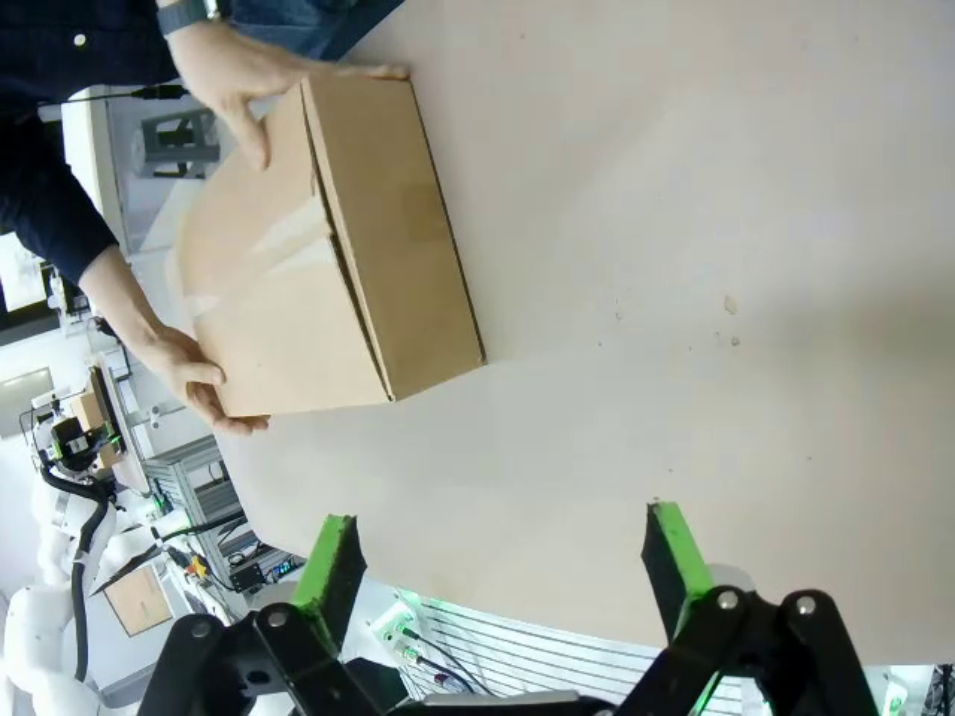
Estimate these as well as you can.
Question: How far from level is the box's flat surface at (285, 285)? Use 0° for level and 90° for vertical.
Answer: 1°

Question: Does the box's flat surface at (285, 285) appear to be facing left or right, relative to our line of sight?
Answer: Left

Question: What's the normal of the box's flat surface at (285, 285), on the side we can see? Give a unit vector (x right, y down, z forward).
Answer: (-0.64, 0.30, -0.71)

